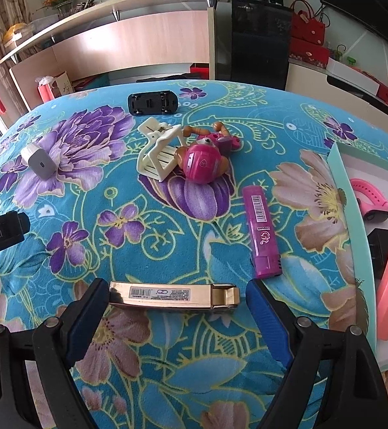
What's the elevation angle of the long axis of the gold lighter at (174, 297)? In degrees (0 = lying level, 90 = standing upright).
1 deg
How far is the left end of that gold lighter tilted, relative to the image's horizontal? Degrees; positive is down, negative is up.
-3
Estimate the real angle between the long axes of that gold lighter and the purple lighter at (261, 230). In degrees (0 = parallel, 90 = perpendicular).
88 deg
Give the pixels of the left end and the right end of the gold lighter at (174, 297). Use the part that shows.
(109, 292) and (239, 298)
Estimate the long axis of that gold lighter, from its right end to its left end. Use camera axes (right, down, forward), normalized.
(-1.00, -0.02, -0.01)
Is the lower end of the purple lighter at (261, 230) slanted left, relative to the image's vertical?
no
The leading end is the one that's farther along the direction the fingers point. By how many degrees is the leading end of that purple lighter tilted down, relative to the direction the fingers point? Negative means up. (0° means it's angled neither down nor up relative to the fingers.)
-44
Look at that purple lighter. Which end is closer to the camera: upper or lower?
lower
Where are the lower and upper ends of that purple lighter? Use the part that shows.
(270, 277) and (250, 185)
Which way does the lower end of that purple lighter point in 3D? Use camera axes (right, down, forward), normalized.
(0.03, 0.83, -0.56)
